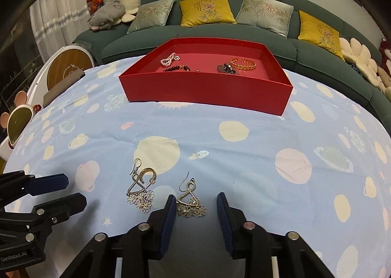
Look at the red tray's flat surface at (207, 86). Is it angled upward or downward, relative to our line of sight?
down
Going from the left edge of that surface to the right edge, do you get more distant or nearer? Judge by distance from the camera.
nearer
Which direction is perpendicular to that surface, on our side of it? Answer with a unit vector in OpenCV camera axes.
x=-0.22, y=0.76, z=-0.61
